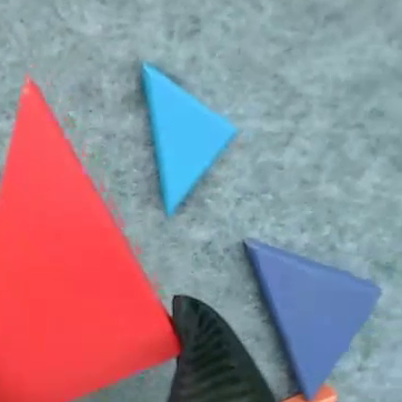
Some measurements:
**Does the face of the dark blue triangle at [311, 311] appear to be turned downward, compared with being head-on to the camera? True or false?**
True.

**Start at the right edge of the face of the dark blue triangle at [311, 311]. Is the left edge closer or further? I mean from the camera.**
Closer.

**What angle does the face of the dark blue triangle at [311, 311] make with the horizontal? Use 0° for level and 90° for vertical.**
2 deg.

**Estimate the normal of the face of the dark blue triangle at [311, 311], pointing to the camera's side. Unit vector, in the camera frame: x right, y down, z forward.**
(0.21, 0.30, -0.93)

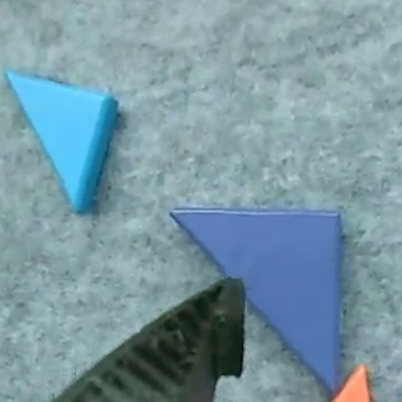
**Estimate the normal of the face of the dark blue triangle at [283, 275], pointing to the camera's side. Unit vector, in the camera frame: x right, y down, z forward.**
(-0.24, -0.07, -0.97)

